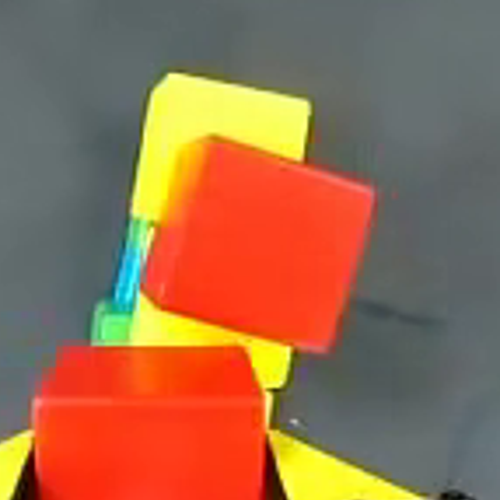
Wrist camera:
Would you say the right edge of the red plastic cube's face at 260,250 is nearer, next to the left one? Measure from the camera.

No

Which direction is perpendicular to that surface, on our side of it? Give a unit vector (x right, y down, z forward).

[0.25, 0.07, -0.97]

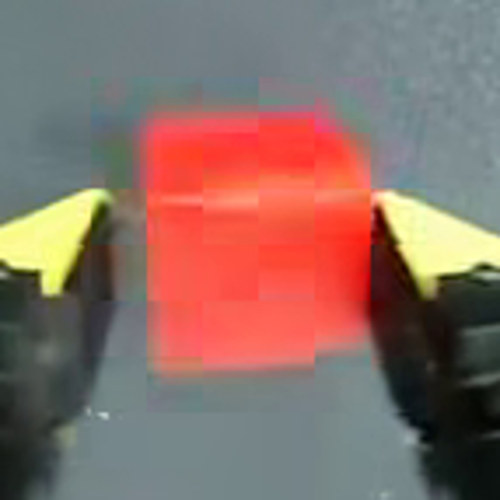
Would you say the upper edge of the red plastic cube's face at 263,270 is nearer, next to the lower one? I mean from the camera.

Yes

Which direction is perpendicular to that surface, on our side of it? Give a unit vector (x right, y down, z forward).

[0.12, 0.49, -0.87]

